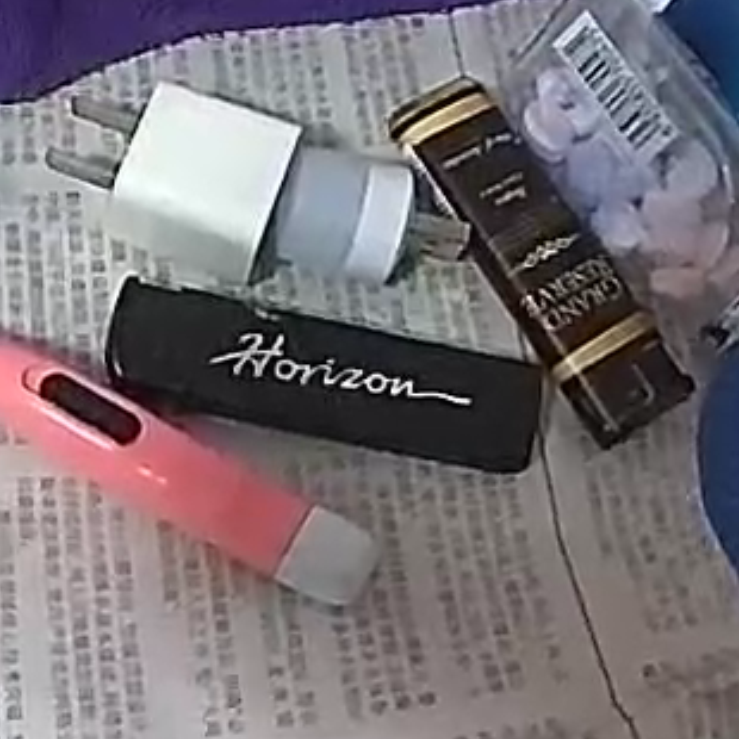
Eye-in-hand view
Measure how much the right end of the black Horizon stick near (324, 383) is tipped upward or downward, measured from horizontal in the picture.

Downward by 12 degrees.

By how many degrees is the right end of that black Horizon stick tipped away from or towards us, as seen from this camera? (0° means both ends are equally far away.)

Away from us by 5 degrees.

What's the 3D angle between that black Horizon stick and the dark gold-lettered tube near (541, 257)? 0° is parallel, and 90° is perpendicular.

49 degrees.

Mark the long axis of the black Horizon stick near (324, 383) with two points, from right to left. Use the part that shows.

(544, 426) and (105, 333)

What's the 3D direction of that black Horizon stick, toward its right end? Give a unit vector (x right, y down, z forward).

[0.97, 0.22, 0.11]

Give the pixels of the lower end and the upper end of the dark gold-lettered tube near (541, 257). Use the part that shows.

(652, 425) and (428, 90)

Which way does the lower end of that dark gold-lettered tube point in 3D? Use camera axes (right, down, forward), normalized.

[0.51, 0.84, -0.20]

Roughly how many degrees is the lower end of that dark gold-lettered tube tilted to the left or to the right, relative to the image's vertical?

To the right by 34 degrees.

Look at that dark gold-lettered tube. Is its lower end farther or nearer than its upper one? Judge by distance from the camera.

Nearer.

